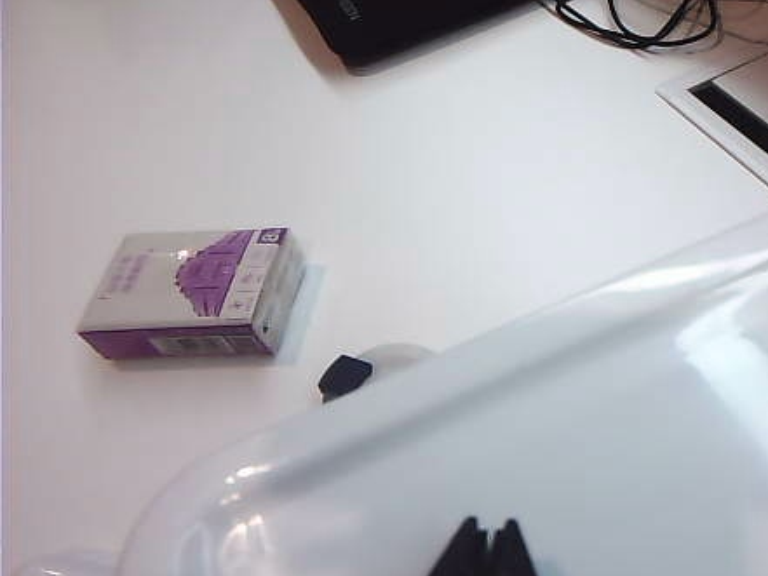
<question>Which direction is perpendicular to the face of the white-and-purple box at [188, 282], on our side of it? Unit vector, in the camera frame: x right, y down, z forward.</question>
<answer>(-0.26, -0.62, -0.74)</answer>
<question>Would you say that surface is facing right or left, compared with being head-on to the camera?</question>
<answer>left</answer>
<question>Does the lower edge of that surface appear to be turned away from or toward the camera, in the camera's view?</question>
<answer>toward the camera</answer>
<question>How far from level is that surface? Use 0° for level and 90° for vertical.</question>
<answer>1°</answer>
